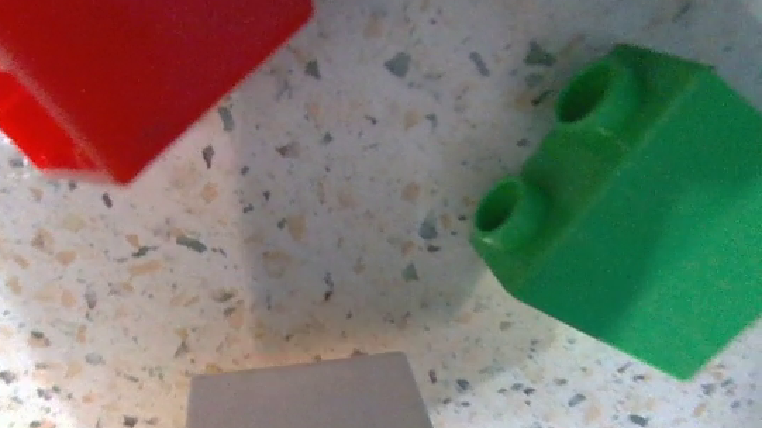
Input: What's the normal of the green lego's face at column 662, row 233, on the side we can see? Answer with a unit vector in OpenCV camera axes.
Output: [0.23, 0.41, -0.88]
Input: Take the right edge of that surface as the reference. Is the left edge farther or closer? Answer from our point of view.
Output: Closer
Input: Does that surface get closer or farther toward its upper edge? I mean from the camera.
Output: Closer
